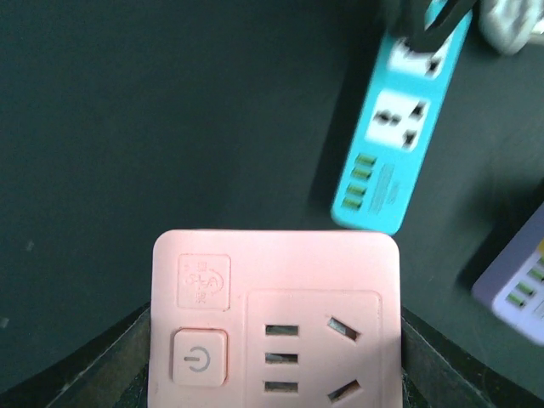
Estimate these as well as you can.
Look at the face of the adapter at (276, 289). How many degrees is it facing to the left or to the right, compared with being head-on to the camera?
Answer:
2 deg to the left
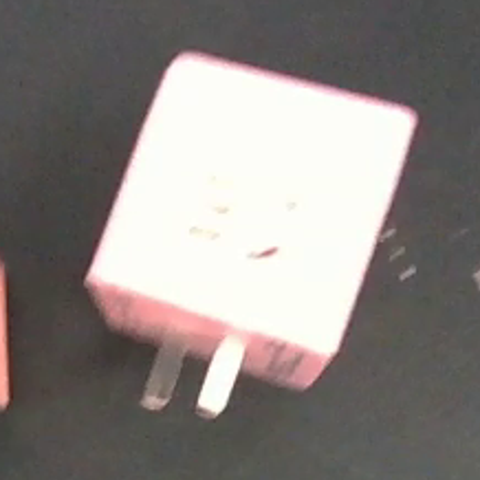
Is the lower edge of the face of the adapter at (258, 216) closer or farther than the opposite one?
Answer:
closer
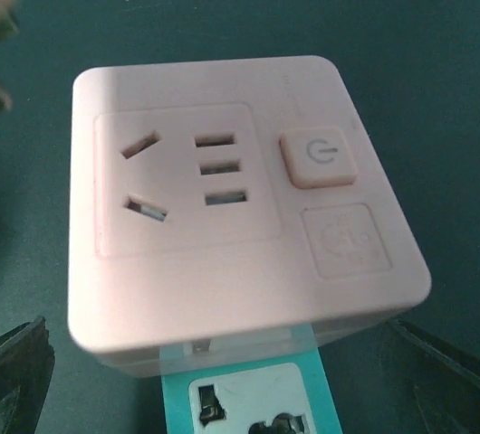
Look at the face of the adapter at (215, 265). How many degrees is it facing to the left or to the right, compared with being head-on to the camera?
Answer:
5 deg to the right
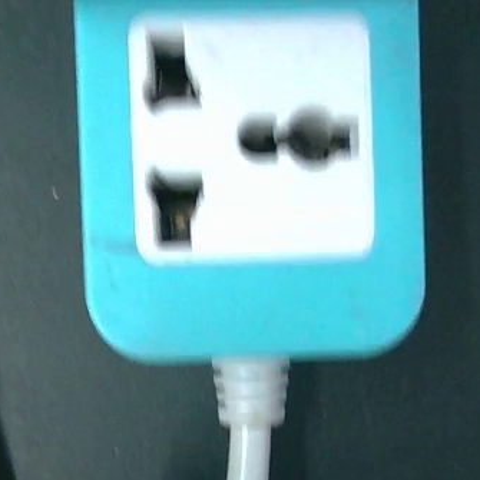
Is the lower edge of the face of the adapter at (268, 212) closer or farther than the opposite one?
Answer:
closer
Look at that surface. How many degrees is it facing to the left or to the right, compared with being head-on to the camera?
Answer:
5 deg to the right
